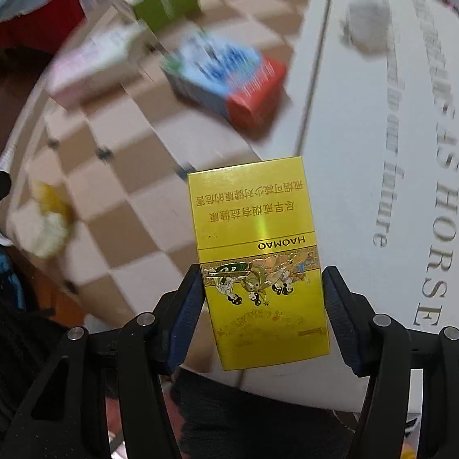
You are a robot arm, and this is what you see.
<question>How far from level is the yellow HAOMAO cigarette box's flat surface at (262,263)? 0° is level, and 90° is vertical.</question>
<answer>4°</answer>
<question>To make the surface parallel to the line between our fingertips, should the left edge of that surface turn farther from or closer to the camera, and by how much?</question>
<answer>turn it 3° farther from the camera</answer>
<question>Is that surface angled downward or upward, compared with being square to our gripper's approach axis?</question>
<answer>up</answer>
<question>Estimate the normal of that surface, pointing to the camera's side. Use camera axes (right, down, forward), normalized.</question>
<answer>x=-0.07, y=-0.07, z=-0.99</answer>
